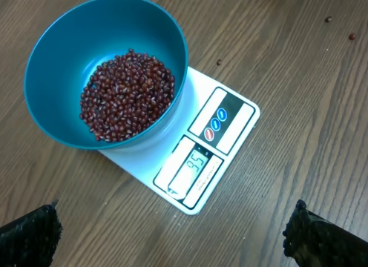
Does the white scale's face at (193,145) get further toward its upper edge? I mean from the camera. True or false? True
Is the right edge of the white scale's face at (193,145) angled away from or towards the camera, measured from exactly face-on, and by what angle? 0°
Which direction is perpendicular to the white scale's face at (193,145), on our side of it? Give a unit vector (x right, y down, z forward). [-0.04, -0.23, -0.97]
